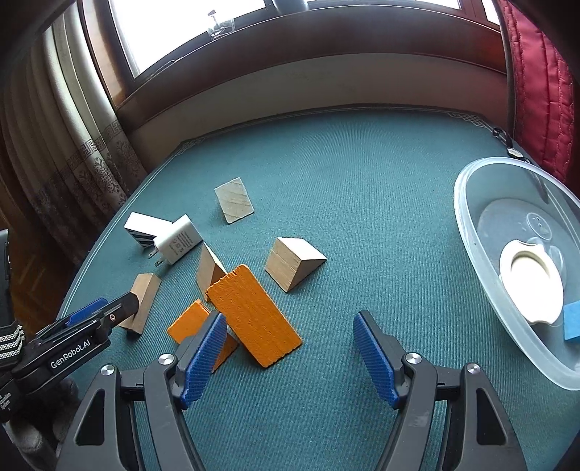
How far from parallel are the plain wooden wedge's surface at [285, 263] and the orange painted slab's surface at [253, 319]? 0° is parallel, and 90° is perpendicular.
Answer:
58 degrees.
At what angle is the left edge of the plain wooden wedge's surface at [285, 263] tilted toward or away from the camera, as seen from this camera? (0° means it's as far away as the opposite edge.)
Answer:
Away by 46 degrees.
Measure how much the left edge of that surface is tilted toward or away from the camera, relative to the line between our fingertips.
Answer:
Away by 45 degrees.
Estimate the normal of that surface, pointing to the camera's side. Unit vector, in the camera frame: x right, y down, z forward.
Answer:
[-0.71, -0.08, -0.70]
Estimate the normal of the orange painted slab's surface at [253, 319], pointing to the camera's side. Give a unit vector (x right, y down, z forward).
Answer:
[0.23, -0.20, -0.95]
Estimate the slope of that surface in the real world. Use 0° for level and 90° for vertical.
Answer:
42 degrees.
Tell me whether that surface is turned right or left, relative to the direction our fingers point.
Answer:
Right.
